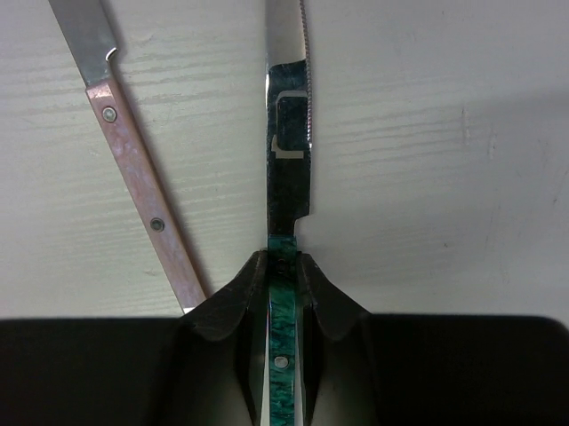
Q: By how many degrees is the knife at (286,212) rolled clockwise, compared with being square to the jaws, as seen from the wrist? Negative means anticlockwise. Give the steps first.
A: Ends: upper (293,0); lower (278,425)
Axis, lower to upper (right, down, forward): [0.03, -0.98, -0.22]
Fingers: [0.00, -0.76, 0.65]
Result: 3
